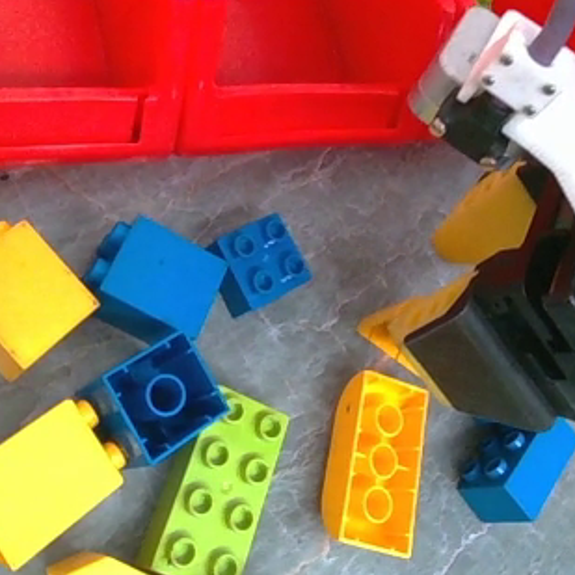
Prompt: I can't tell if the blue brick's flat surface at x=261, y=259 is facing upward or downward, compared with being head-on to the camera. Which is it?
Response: upward

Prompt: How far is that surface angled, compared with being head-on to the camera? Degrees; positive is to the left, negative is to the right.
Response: -27

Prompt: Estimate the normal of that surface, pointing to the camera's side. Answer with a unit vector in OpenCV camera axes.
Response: [0.47, -0.23, -0.85]

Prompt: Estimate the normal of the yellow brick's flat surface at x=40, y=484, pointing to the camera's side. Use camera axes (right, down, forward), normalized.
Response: [0.45, -0.24, -0.86]

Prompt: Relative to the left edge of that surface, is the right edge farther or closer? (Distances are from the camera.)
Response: farther

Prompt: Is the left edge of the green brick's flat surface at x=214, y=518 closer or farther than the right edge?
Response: closer

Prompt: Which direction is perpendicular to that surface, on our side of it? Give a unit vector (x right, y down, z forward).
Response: [0.44, -0.26, -0.86]

